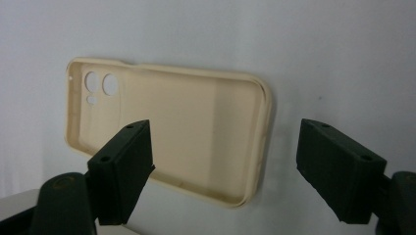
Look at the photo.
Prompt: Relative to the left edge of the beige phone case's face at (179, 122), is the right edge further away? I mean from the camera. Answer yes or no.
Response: no

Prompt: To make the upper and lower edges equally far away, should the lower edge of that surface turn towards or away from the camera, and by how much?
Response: turn it towards the camera by 7°

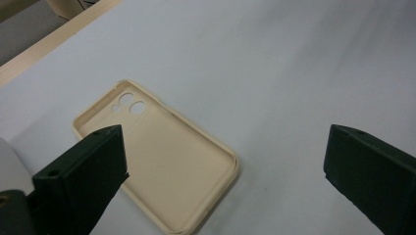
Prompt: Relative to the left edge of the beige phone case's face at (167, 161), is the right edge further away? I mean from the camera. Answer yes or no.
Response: no

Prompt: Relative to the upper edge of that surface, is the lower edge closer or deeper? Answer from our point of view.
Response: closer

